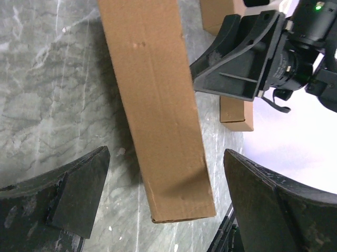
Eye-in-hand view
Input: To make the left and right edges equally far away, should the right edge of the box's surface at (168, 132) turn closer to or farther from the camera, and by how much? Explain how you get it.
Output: Normal (right, down, forward): [-0.07, 0.13, -0.99]
Result: turn it farther from the camera by 4°
